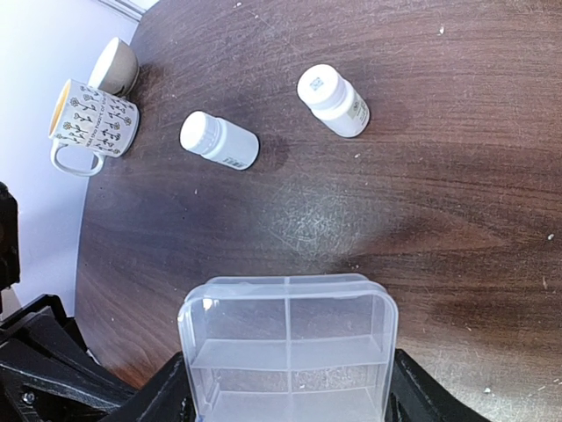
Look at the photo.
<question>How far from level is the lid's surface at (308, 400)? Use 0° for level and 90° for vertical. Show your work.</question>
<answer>Normal (right, down, forward): (0.00, 0.02, -1.00)
Up: (-0.57, -0.15, -0.80)
Result: 36°.</answer>
